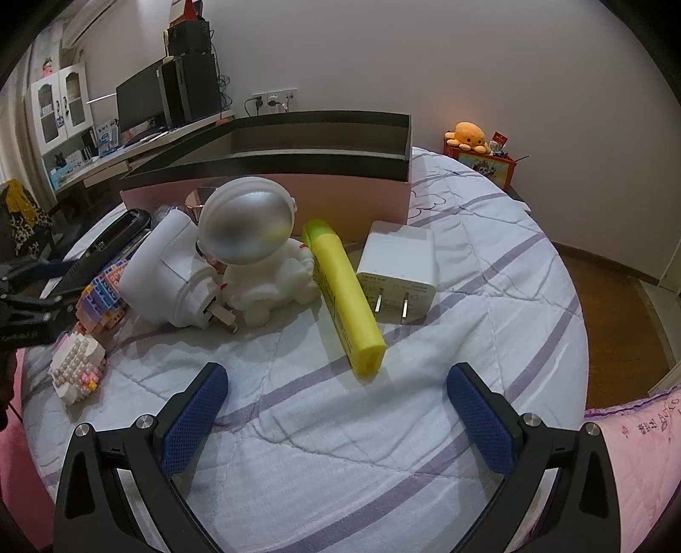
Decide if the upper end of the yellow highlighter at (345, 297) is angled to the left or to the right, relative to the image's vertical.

Left

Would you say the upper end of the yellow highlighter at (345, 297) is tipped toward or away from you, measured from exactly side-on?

Away

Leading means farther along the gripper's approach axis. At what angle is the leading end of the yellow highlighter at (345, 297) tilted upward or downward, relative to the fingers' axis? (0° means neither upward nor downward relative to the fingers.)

Up by 33°

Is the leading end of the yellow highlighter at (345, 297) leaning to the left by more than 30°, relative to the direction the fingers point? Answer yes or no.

No

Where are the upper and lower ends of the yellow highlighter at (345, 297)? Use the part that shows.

(313, 219) and (375, 376)

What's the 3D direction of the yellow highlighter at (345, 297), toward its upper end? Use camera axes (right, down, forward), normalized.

x=-0.28, y=-0.68, z=0.68

